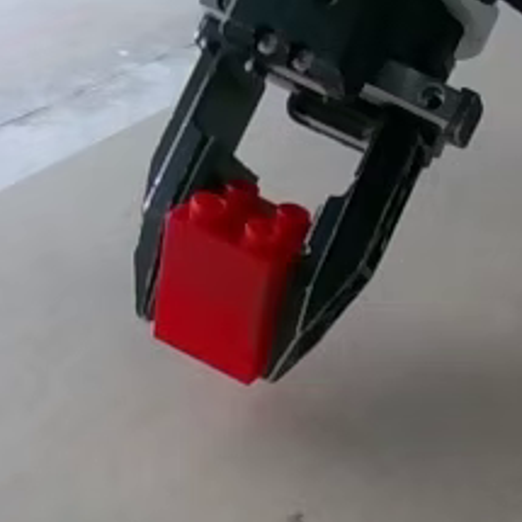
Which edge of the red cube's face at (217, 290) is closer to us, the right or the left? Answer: The right edge
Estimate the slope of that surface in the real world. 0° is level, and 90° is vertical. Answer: 78 degrees
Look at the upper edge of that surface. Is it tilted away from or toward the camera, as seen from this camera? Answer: Toward the camera
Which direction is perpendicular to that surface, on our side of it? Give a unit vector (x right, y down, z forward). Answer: (-0.49, 0.25, -0.84)
